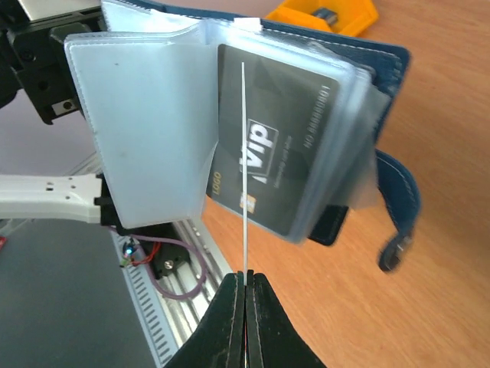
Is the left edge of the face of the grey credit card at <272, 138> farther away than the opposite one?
yes

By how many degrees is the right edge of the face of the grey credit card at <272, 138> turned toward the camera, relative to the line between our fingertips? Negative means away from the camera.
33

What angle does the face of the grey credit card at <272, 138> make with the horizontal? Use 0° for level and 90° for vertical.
59°

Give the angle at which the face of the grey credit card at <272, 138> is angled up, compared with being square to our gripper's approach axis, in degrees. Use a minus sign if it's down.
-7

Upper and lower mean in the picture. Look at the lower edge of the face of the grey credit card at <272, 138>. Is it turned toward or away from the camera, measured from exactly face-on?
away

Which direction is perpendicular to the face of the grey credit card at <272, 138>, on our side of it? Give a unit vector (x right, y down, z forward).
(-0.55, 0.46, -0.70)

